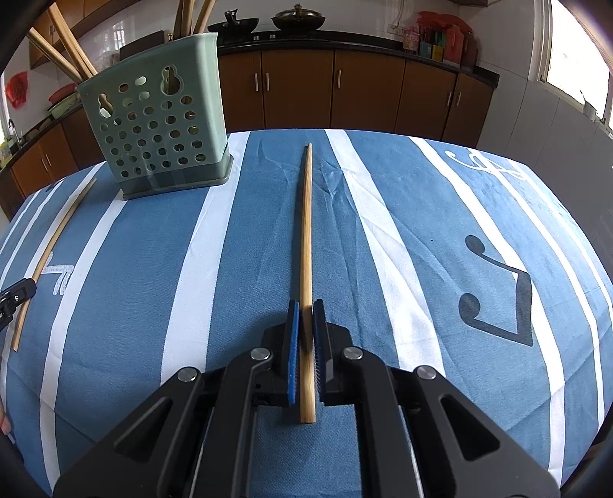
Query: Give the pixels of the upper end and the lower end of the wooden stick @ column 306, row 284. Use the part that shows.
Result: column 307, row 143 and column 306, row 423
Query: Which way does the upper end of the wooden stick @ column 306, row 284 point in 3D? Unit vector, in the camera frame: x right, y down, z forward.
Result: x=0.00, y=-0.75, z=0.66
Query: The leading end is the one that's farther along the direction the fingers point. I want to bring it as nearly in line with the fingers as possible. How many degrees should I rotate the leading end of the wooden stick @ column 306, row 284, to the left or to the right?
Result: 0°
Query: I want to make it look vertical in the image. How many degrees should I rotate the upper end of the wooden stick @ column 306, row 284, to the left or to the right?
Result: 0°
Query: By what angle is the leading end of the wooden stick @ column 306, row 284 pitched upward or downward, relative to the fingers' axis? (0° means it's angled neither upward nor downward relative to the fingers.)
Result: up by 34°
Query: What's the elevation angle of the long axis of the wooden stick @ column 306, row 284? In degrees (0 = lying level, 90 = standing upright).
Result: 1°
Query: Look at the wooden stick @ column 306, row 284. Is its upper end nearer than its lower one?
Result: no
